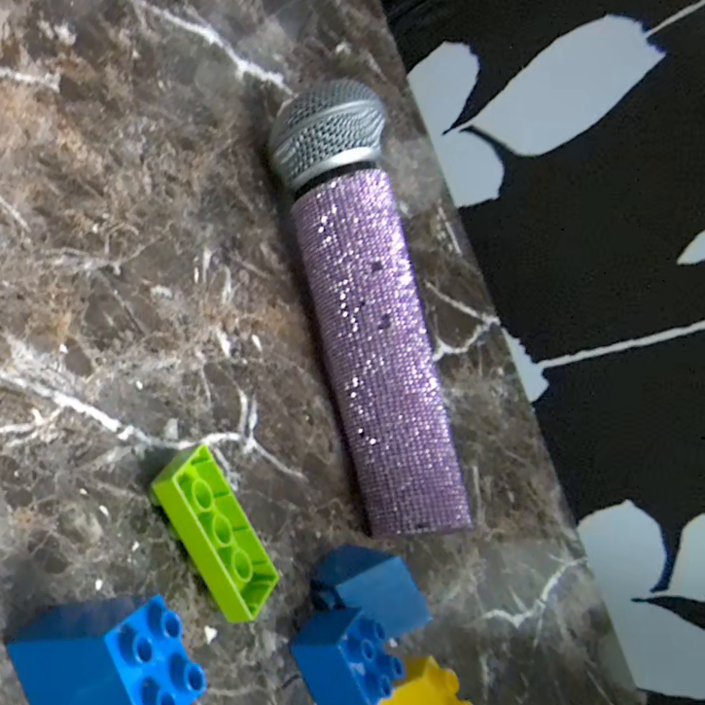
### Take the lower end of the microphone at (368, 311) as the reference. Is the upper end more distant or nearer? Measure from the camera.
More distant.

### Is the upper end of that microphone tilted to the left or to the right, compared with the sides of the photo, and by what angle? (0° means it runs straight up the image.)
13° to the left.

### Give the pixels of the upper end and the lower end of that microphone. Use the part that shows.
(318, 85) and (418, 534)

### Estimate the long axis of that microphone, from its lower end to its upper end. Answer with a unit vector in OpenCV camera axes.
(-0.22, -0.95, 0.23)

